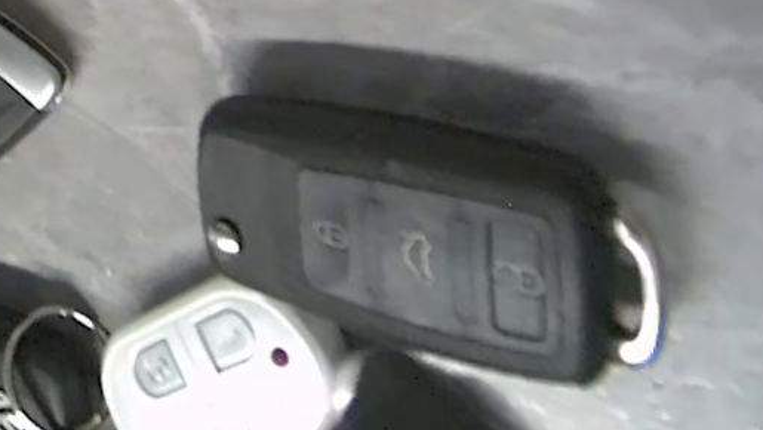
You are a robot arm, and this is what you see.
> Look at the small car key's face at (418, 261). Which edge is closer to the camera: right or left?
right
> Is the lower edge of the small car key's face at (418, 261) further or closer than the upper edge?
further
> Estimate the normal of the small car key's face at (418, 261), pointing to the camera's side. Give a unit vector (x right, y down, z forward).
[-0.36, 0.41, -0.84]
